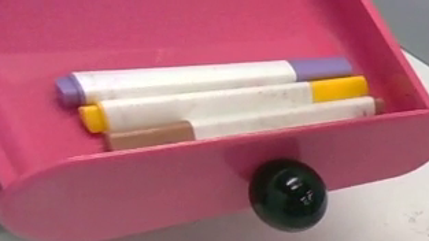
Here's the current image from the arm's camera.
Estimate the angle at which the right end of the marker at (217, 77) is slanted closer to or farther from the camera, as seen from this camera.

20 deg farther

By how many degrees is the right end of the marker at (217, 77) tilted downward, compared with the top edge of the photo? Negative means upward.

-4

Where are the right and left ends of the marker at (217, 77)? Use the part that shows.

(351, 66) and (54, 89)

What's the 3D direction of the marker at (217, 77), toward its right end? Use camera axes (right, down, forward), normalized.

x=0.93, y=-0.21, z=0.32

